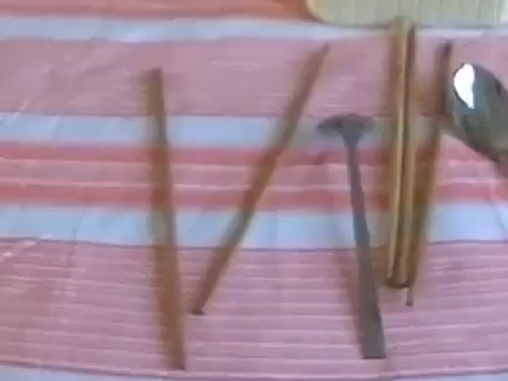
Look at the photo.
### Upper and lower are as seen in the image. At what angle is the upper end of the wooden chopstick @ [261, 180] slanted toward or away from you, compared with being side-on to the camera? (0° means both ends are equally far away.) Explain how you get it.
Ends: upper [326, 44]; lower [194, 314]
Axis, lower to upper (right, down, forward): (0.33, -0.68, 0.66)
Result: 44 deg away

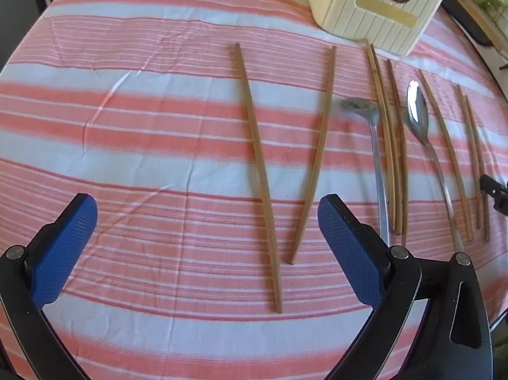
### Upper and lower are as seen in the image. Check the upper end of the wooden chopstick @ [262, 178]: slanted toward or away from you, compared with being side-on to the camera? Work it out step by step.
Ends: upper [236, 43]; lower [280, 313]
Axis, lower to upper (right, down, forward): (-0.14, -0.94, 0.30)
Result: Away

